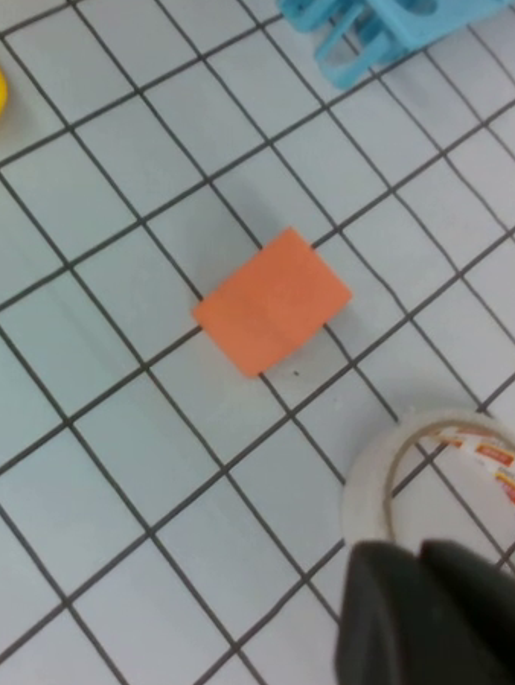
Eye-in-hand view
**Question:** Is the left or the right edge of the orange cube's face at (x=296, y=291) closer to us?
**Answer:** the left edge

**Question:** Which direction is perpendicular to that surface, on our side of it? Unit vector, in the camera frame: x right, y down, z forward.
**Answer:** x=0.47, y=-0.32, z=-0.82

